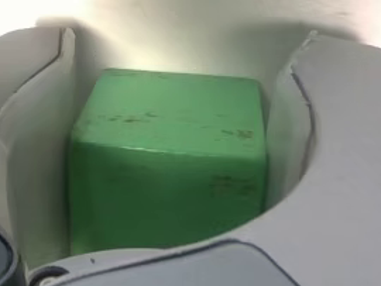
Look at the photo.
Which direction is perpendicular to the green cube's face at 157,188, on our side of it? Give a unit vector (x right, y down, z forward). x=-0.03, y=0.42, z=-0.90
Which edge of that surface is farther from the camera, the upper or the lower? The lower edge
